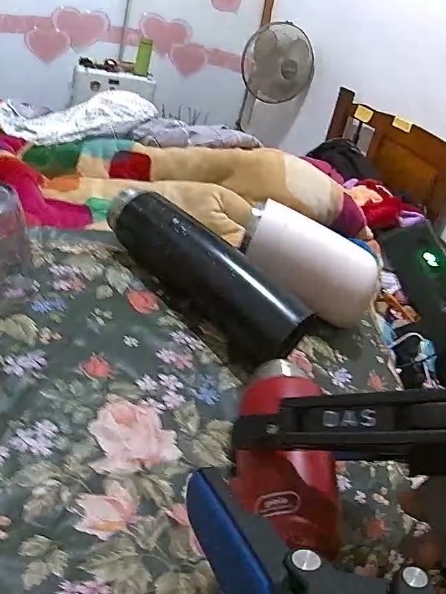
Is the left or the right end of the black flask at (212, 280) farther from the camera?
the left end

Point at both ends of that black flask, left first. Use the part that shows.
(114, 203) and (304, 365)

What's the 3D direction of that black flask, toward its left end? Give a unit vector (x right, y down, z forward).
(-0.70, -0.60, 0.39)

